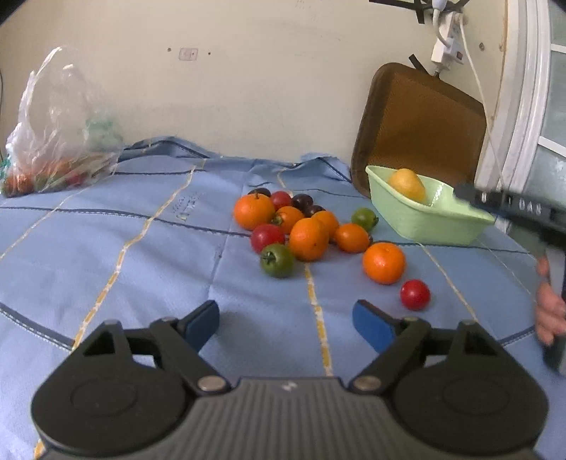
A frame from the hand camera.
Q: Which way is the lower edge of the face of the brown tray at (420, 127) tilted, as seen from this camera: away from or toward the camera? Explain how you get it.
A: Normal (right, down, forward): x=0.15, y=0.53, z=-0.84
Result: Away.
